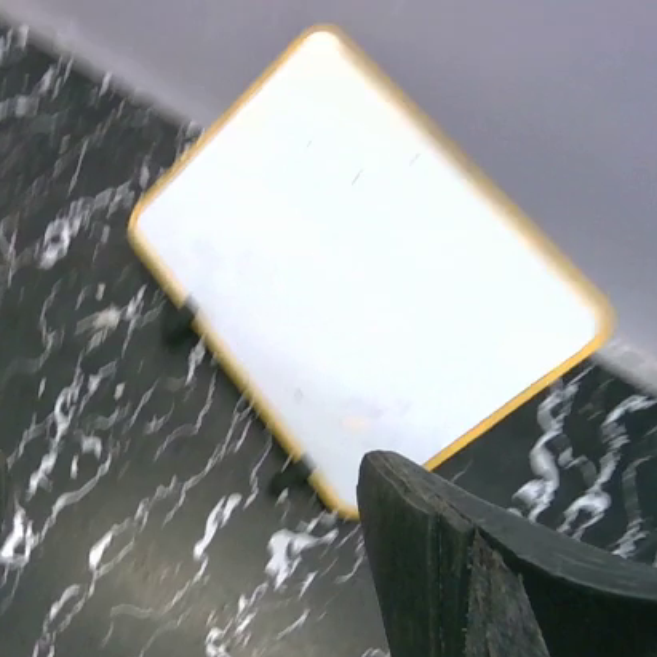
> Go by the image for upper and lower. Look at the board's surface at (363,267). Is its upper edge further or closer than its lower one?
Further.
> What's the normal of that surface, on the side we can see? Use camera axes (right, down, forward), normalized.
(-0.23, -0.10, -0.97)
